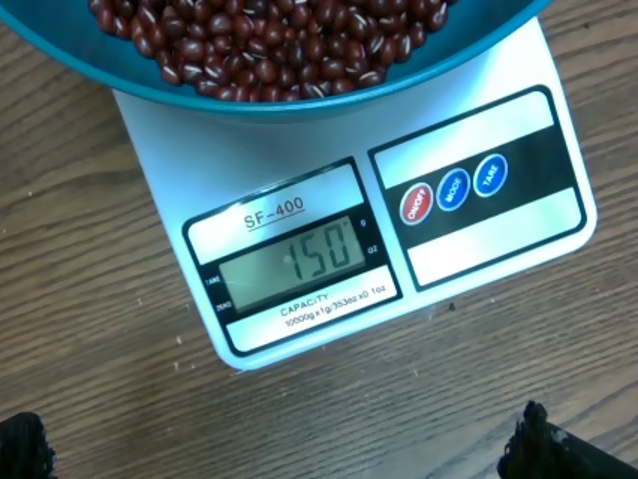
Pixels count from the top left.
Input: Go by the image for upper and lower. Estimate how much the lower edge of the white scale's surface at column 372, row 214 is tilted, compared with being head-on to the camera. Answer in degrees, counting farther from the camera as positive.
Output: 1
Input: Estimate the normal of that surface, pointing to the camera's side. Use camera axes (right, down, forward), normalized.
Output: [0.06, 0.06, -1.00]
